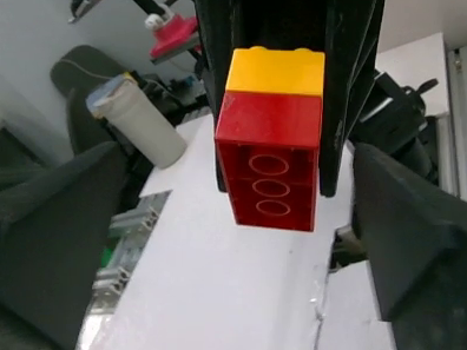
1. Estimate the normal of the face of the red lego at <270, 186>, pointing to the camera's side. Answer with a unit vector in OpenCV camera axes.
(-0.14, 0.82, -0.56)
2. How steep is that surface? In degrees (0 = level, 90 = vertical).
81 deg
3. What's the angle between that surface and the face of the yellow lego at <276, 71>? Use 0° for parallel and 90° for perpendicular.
82 deg
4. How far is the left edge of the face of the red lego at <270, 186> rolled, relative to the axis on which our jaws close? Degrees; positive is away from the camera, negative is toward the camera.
6
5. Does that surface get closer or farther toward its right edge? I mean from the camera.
closer
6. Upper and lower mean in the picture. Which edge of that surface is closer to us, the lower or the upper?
the upper edge
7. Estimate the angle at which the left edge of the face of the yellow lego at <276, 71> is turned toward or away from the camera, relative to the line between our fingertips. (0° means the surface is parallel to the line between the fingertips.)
away from the camera by 3 deg
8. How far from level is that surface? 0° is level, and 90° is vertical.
36 deg
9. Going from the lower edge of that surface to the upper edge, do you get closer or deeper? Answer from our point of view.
deeper
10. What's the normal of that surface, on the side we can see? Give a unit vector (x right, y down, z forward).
(-0.09, -0.46, -0.88)
